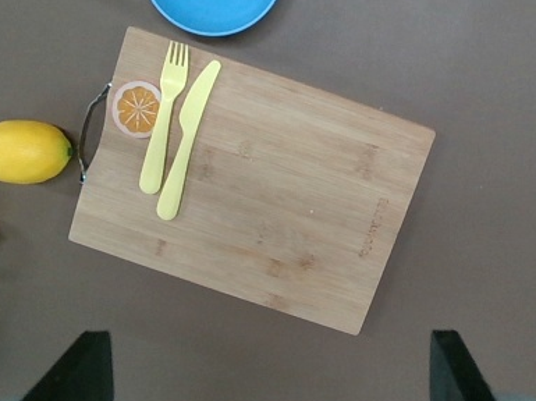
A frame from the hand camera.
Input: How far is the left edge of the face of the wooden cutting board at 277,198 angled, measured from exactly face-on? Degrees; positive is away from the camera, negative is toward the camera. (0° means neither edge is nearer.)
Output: 4
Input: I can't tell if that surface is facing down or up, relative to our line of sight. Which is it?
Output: Down.
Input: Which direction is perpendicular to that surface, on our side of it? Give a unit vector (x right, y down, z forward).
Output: [-0.09, 0.26, -0.96]
